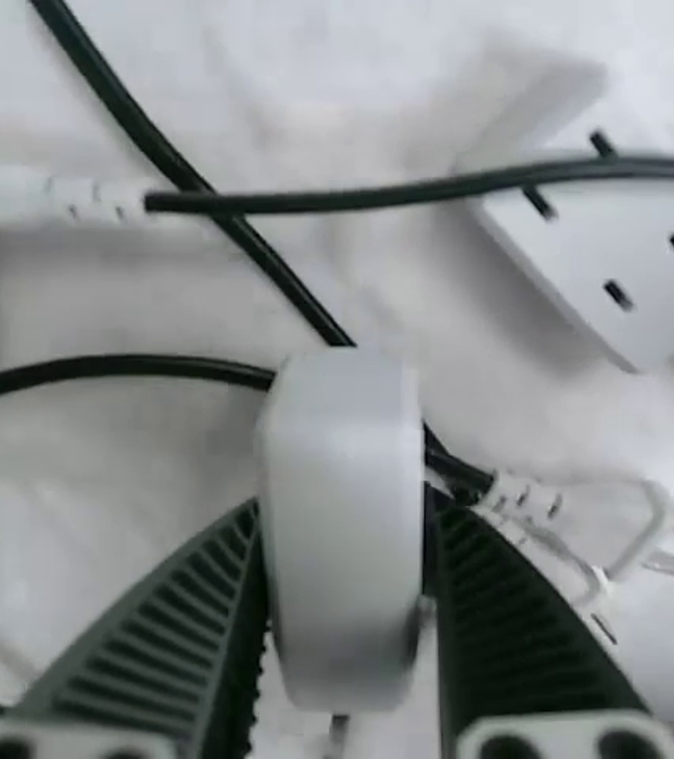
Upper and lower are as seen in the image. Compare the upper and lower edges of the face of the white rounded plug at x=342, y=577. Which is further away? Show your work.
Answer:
Normal (right, down, forward): [-0.05, 0.43, -0.90]
Result: the lower edge
